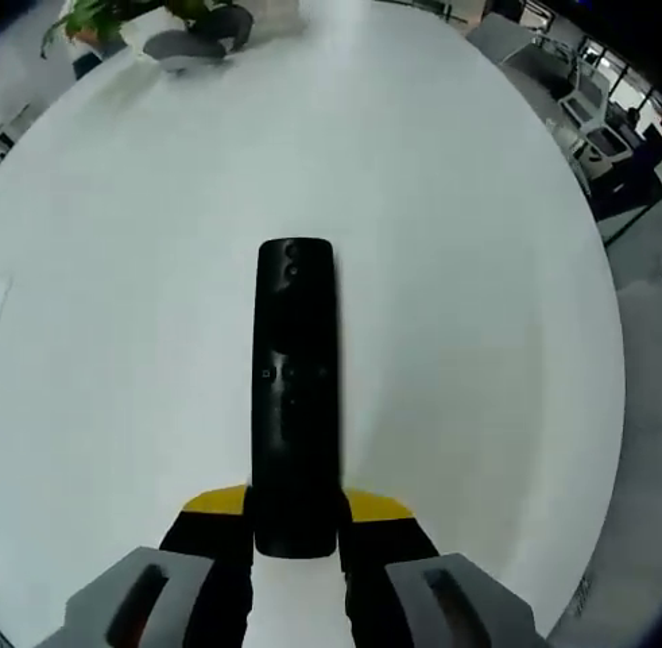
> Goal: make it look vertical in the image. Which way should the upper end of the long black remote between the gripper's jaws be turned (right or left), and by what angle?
0 degrees.
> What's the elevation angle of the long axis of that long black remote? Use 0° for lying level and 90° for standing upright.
1 degree.
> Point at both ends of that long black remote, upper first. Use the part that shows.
(299, 238) and (297, 557)
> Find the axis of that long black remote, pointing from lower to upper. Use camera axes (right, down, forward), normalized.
(-0.02, -0.96, 0.29)
